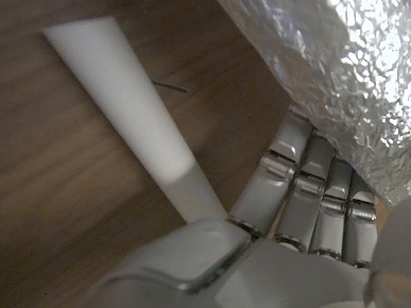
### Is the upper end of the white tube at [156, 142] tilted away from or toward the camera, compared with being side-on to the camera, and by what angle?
toward the camera by 16 degrees

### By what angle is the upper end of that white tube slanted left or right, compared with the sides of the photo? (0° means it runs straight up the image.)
left by 34 degrees

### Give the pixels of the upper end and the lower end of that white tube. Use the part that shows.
[75, 21] and [211, 225]

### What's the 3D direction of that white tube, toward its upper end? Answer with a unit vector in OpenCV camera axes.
x=-0.41, y=-0.84, z=-0.34

